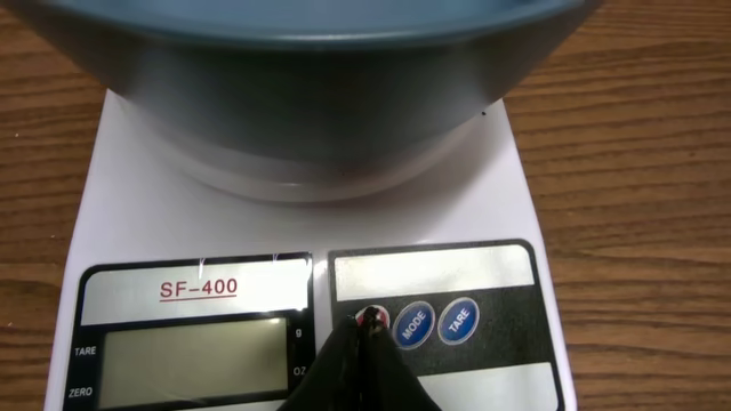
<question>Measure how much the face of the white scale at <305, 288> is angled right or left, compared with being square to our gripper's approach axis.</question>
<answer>right by 7°</answer>
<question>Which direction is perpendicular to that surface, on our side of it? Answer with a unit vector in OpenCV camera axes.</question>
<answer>x=0.09, y=-0.32, z=-0.95</answer>
